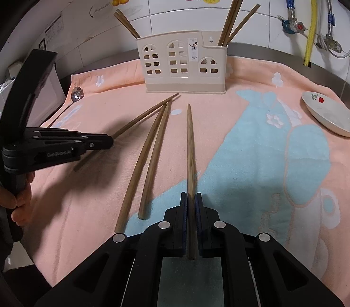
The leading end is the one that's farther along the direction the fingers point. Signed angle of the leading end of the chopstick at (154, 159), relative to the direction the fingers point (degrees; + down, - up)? -34
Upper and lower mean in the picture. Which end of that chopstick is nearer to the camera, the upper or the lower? the lower end
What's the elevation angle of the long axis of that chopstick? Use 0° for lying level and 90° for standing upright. 0°
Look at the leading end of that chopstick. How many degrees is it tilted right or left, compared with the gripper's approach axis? 2° right
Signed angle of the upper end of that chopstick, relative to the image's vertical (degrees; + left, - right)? -14
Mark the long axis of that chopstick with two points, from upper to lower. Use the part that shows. (170, 100) and (141, 219)
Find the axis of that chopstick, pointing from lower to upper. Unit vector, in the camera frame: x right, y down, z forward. x=0.09, y=-0.71, z=0.69
